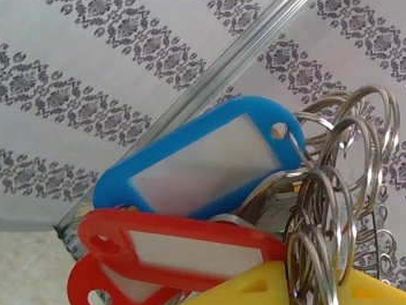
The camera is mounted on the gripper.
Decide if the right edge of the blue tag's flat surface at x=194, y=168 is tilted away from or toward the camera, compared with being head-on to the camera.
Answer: toward the camera
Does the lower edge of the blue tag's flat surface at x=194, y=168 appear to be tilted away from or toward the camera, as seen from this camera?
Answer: away from the camera
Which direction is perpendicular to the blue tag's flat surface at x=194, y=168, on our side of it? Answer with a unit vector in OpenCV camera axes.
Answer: x=-0.24, y=0.16, z=-0.96
